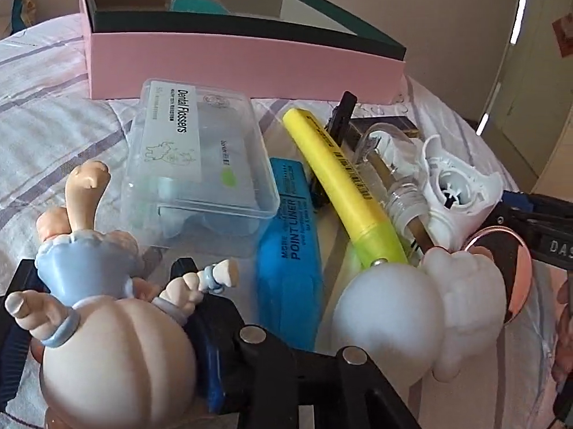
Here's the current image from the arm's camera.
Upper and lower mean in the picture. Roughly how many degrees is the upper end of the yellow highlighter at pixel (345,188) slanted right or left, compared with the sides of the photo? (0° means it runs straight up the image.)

31° left

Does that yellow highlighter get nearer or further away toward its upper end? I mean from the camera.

further away

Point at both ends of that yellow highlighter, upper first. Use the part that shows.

(291,107) and (391,273)

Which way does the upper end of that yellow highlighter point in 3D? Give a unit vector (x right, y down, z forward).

x=-0.46, y=-0.83, z=0.31

